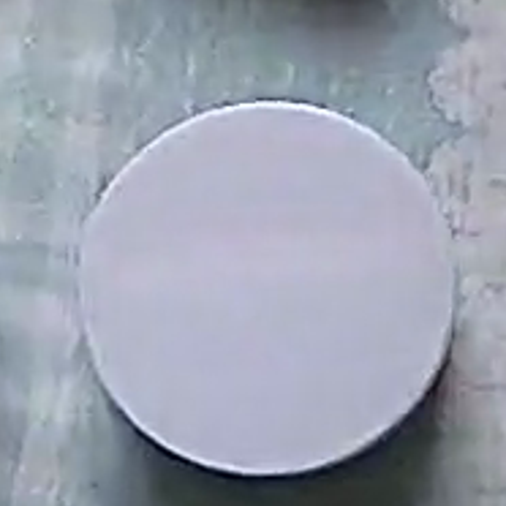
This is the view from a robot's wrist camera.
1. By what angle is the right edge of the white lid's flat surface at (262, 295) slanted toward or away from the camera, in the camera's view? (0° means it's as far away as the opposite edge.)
Toward by 5°.
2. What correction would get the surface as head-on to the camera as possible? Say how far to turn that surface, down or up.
Turn it down by 4°.
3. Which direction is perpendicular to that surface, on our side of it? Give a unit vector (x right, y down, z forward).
[-0.10, -0.10, -0.99]
